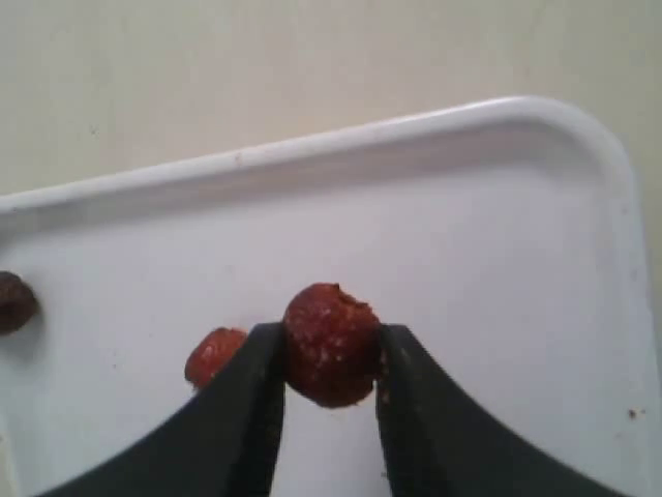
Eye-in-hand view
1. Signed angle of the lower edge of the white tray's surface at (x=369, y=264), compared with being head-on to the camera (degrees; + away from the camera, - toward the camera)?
13
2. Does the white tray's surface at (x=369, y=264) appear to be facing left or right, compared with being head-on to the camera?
Left
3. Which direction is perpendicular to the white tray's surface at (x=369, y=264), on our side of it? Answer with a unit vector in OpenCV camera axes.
x=-0.32, y=0.19, z=-0.93
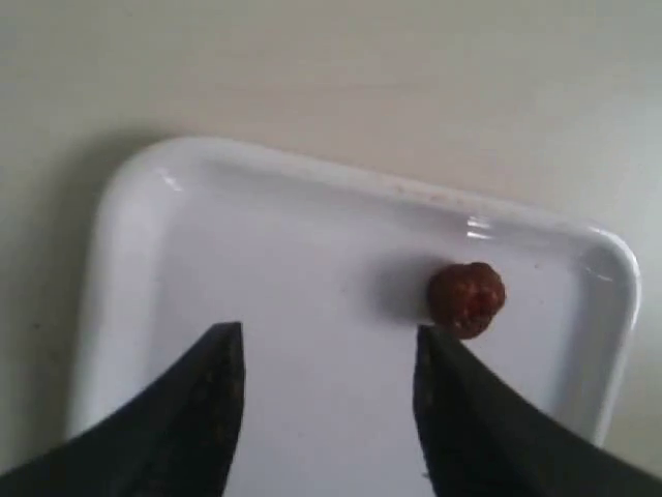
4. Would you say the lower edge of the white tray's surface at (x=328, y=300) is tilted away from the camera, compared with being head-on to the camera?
Yep
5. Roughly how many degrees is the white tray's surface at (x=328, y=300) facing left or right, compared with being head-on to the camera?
15 deg right
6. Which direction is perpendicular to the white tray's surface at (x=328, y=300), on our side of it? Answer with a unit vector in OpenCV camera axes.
x=0.25, y=0.22, z=-0.94
